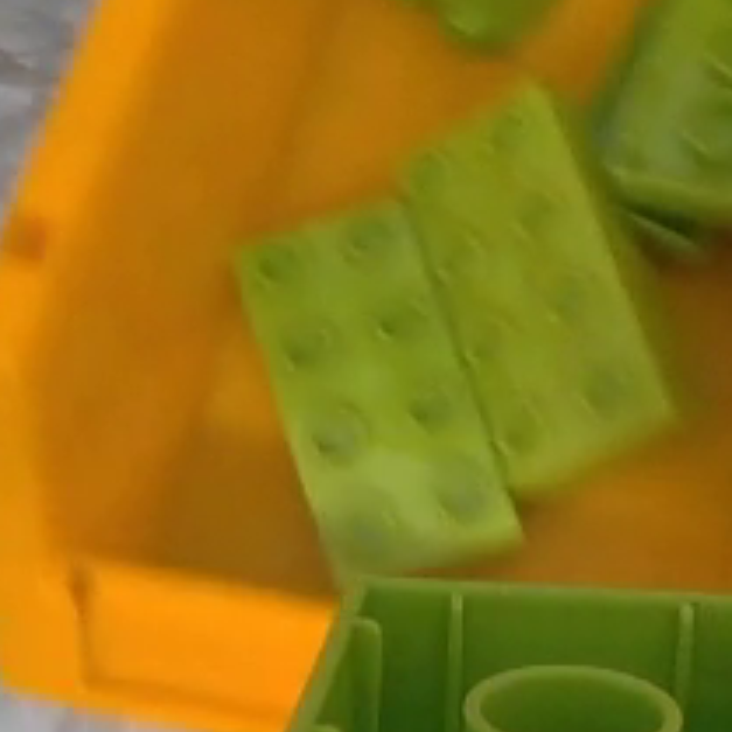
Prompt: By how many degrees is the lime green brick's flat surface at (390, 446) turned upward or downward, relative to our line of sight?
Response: Upward by 13 degrees

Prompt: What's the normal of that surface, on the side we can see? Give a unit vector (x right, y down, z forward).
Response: [-0.10, -0.27, -0.96]

